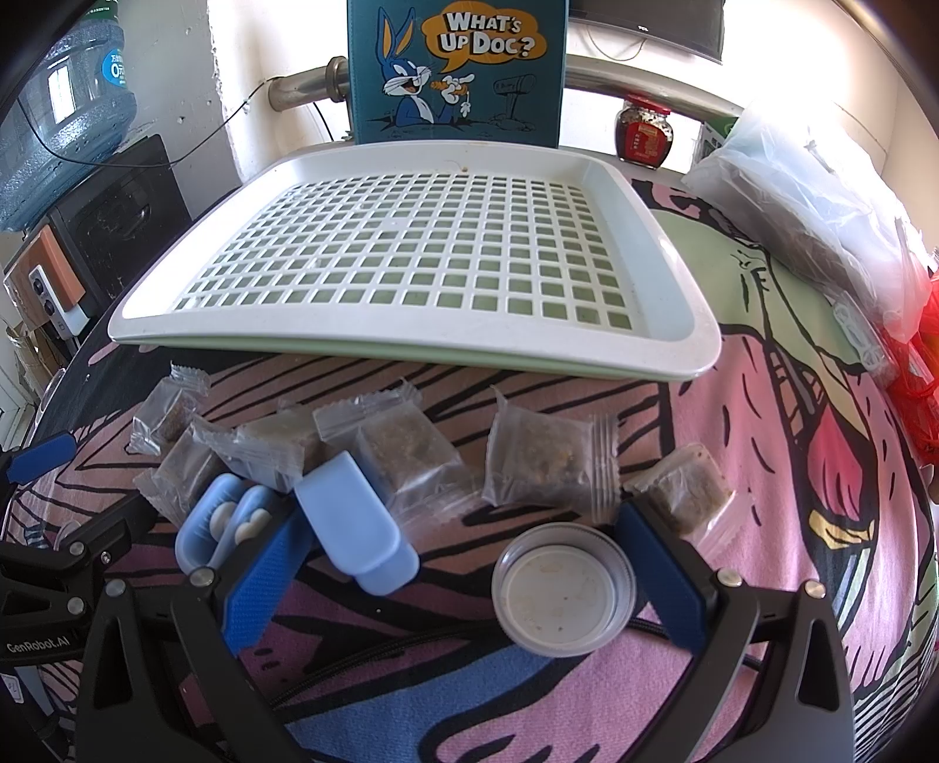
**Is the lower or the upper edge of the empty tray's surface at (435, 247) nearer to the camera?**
lower

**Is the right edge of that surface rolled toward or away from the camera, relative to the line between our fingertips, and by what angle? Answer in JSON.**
{"direction": "none", "degrees": 0}

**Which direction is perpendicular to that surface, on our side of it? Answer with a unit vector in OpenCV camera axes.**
(0.01, -0.62, -0.78)

